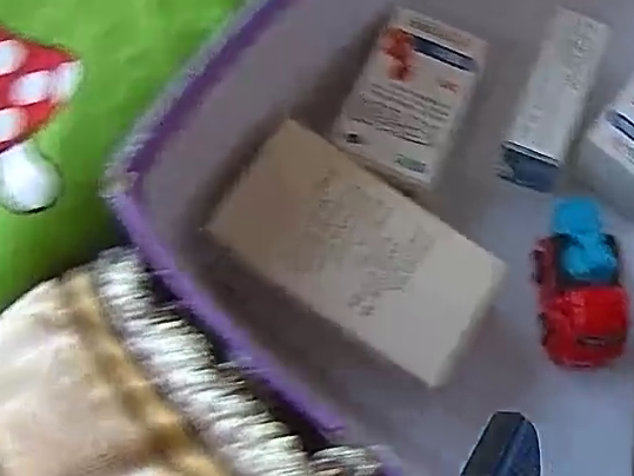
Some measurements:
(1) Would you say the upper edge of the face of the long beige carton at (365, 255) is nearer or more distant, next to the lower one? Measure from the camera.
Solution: more distant
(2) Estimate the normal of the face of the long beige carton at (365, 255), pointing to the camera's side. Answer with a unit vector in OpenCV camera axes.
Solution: [-0.04, -0.29, -0.96]
